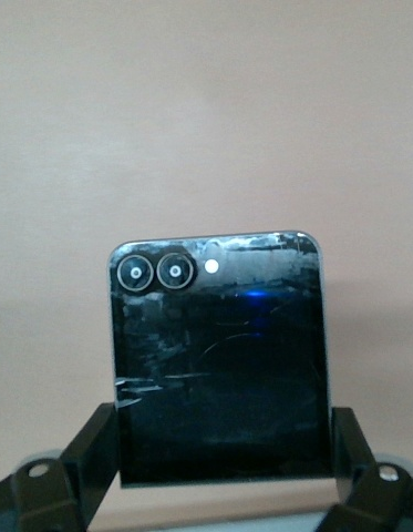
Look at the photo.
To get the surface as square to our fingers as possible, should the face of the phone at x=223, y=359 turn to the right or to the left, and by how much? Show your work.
Normal (right, down, forward): (-0.14, -0.06, -0.99)
Fingers: (0.11, -0.11, 0.99)
Result: turn it to the right by 2 degrees
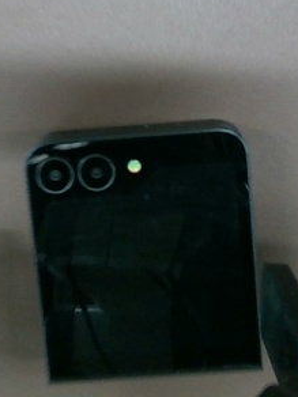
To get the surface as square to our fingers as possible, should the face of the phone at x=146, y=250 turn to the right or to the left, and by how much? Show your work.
Normal (right, down, forward): (-0.02, 0.30, -0.95)
Fingers: (-0.01, -0.31, 0.95)
Result: turn it to the right by 2 degrees
